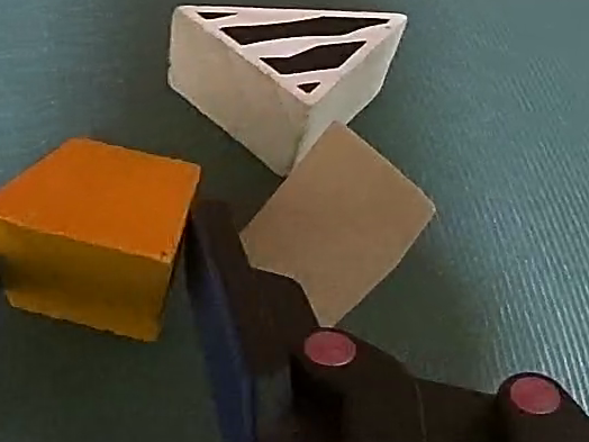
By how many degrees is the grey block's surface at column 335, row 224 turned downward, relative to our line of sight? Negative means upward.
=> 4
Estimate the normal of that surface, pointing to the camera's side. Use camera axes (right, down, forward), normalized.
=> [-0.10, 0.06, -0.99]
